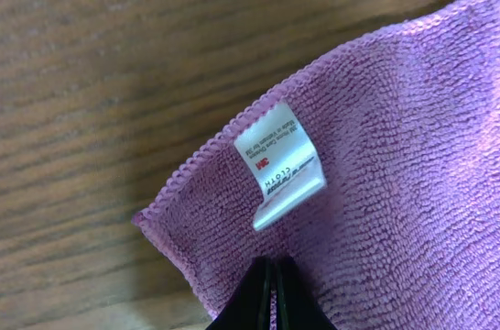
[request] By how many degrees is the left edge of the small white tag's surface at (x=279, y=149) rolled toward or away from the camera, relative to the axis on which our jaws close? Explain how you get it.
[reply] Normal (right, down, forward): [-0.17, 0.05, -0.98]
Line between the fingertips: [1.00, 0.01, -0.07]
Result: 5° away.
